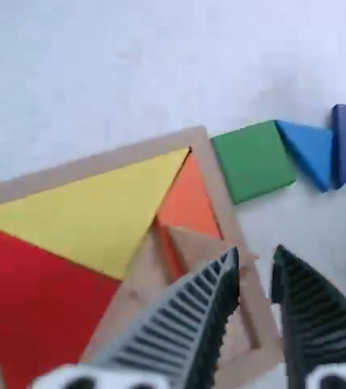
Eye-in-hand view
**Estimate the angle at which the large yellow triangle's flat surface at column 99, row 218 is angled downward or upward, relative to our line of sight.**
7° upward

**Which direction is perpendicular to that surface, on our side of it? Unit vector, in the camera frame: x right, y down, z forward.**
(0.03, -0.18, -0.98)

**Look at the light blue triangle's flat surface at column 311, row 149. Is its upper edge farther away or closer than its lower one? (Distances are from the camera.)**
farther away

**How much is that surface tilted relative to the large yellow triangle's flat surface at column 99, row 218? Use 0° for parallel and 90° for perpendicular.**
1°

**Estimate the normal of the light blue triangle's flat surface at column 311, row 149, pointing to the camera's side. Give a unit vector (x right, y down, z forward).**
(0.01, -0.18, -0.98)

